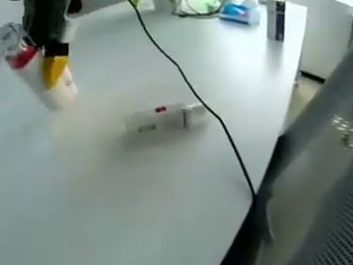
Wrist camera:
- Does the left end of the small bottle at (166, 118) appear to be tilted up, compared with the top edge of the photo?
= no
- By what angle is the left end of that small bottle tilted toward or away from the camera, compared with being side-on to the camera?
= 9° toward
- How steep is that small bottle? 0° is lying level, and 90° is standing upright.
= 3°
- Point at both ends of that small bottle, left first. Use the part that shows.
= (125, 124) and (206, 113)
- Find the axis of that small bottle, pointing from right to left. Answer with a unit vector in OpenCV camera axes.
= x=-0.97, y=0.15, z=-0.18
